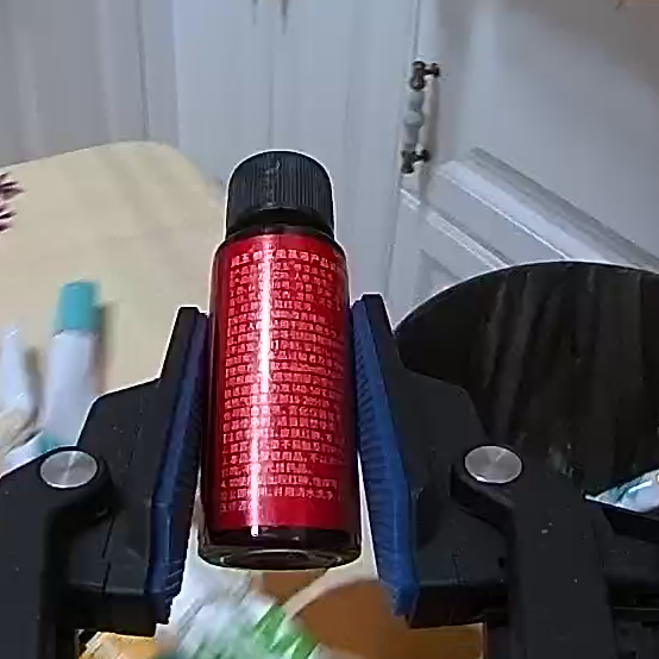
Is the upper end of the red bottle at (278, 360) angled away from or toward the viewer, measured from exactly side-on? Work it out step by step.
Ends: upper (277, 151); lower (279, 568)
Axis, lower to upper (right, down, forward): (-0.05, -0.87, 0.49)
Result: away
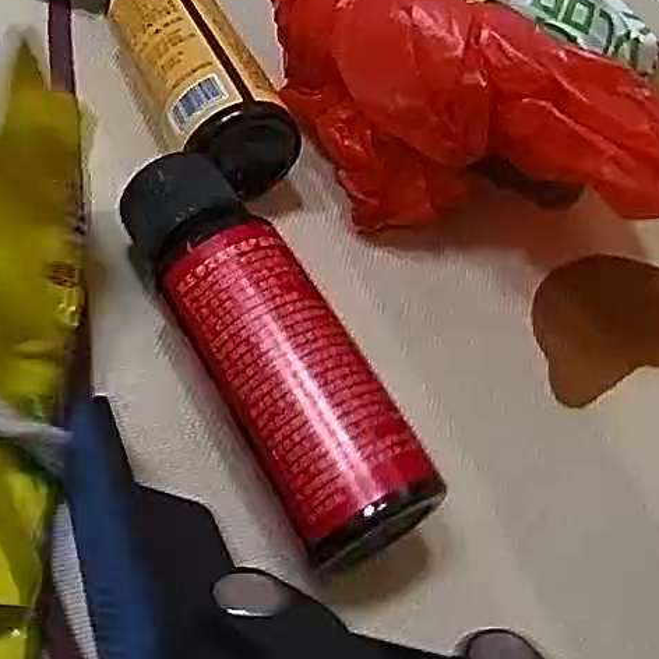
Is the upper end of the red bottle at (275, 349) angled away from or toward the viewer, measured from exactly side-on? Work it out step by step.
Ends: upper (153, 160); lower (389, 543)
Axis, lower to upper (right, down, forward): (-0.53, -0.77, 0.37)
Result: away
